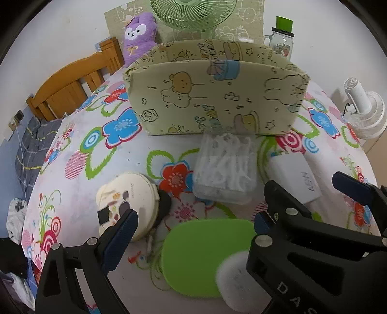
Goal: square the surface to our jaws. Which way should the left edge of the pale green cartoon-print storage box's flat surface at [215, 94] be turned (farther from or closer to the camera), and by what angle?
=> turn it 2 degrees closer to the camera
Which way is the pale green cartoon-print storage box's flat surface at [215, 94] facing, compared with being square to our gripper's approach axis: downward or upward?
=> downward
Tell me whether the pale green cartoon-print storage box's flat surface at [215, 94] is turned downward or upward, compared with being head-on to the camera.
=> downward
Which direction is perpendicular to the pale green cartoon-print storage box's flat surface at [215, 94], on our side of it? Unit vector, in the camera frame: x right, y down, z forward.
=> [-0.05, 0.83, -0.56]
